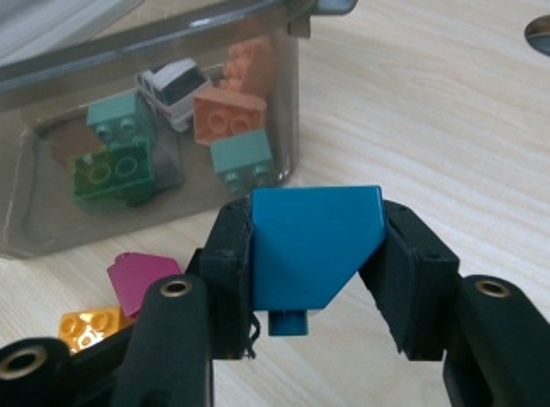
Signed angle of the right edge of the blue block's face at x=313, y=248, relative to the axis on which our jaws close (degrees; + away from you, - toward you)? -2
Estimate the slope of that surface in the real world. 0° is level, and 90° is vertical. 19°
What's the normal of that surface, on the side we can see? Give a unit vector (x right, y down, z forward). (-0.05, -0.21, -0.98)
